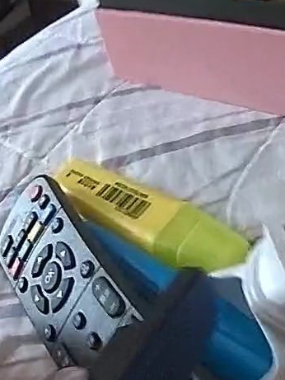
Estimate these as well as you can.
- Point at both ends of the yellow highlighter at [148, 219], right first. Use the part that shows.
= [243, 264] and [56, 169]
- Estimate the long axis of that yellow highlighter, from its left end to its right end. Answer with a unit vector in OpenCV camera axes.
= x=0.66, y=0.29, z=-0.69
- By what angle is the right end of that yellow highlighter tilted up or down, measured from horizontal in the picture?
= 27 degrees down
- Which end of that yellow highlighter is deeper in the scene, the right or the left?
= Left
